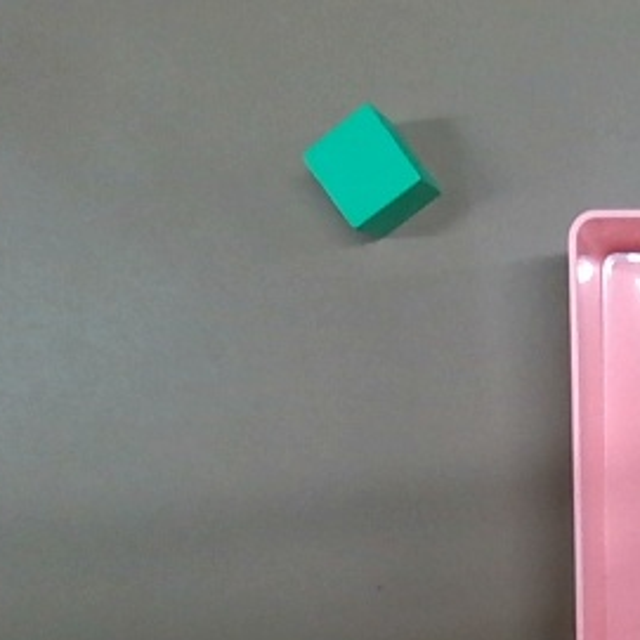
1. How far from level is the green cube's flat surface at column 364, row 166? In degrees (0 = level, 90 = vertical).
3°
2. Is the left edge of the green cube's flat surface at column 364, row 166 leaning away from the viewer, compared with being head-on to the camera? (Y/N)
Y
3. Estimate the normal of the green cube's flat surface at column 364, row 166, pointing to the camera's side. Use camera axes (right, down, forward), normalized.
[-0.36, 0.05, -0.93]
